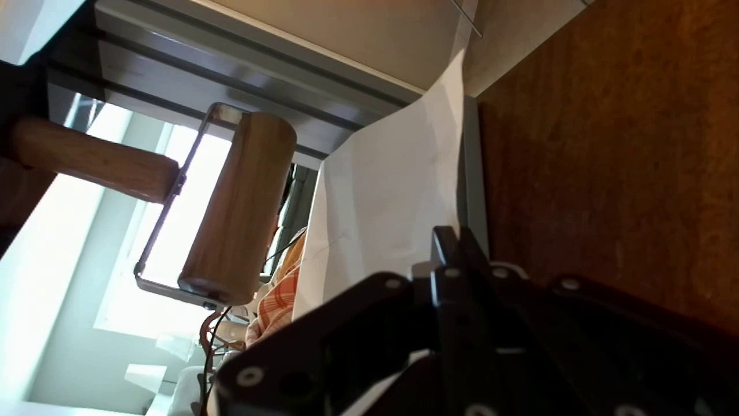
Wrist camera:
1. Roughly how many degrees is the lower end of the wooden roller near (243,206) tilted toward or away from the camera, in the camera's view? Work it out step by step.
Ends: lower (213,300); upper (272,115)
Axis, upper to lower (right, down, forward): (-0.13, 0.86, -0.50)
Result: toward the camera by 28 degrees
